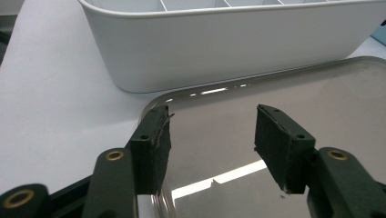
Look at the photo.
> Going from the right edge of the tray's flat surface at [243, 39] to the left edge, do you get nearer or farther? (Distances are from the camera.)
Nearer
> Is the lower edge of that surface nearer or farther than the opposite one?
Farther
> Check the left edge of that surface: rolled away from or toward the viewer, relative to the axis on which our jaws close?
Toward
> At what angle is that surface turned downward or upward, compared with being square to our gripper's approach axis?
Down by 39 deg
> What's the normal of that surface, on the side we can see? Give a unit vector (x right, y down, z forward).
(0.31, 0.80, -0.52)
